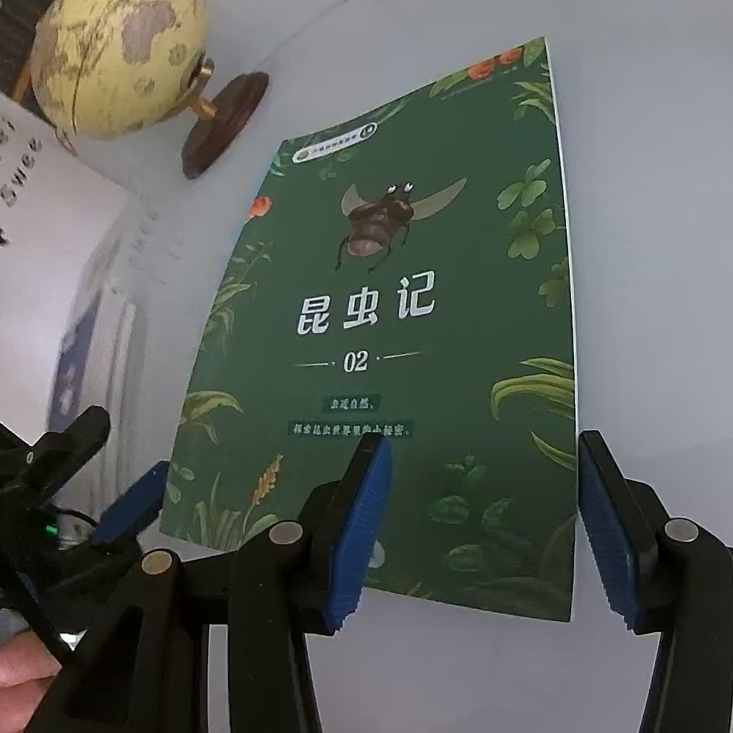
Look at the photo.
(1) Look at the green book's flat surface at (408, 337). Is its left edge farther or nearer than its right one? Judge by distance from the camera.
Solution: farther
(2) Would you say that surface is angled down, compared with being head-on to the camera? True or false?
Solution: false
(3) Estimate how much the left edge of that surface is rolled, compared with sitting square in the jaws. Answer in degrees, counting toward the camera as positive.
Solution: -26
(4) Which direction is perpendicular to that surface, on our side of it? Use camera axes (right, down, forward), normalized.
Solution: (-0.62, -0.29, -0.73)
